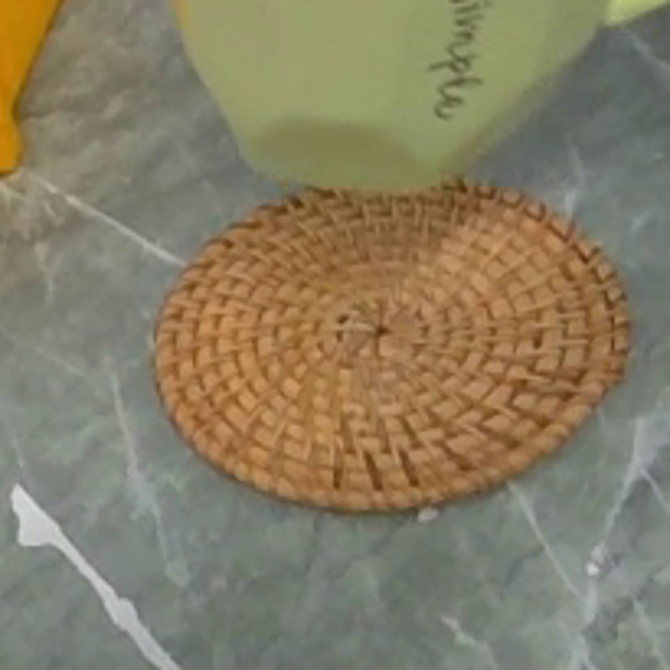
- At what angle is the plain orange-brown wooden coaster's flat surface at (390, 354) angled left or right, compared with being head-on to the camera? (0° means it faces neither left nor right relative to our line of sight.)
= 1° left
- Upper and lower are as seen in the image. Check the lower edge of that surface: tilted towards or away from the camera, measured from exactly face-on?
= Towards
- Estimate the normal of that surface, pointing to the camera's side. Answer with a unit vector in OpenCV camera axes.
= x=-0.05, y=-0.65, z=-0.76
